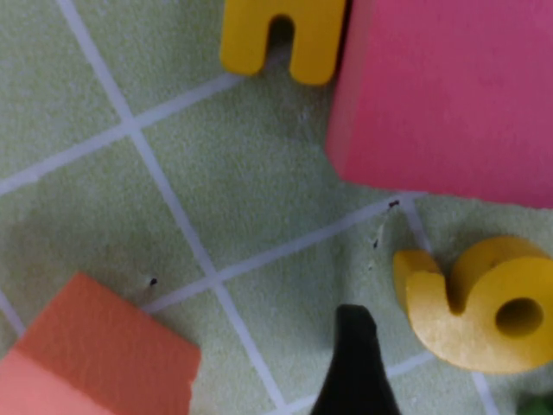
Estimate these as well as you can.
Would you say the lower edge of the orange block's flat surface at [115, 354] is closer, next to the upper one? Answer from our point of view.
yes
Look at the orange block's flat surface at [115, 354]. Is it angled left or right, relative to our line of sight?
right
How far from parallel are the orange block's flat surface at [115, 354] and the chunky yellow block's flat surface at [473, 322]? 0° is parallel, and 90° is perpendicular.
88 degrees
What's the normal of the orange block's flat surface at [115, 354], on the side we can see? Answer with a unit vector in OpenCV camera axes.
[0.64, -0.74, -0.22]
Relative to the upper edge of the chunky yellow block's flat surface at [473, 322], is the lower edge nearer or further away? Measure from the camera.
further away
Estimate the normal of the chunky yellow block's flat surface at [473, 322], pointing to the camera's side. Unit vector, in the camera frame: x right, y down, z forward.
[-0.02, 0.23, -0.97]
